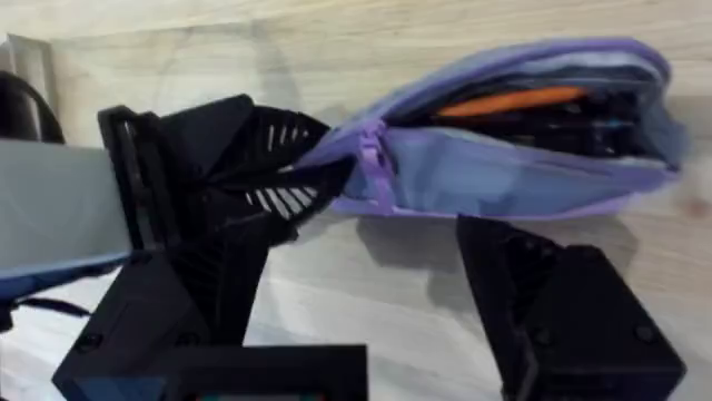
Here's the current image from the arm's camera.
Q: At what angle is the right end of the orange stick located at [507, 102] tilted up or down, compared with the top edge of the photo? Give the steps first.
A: Ends: right [585, 90]; left [437, 113]
Result: Up by 9 degrees.
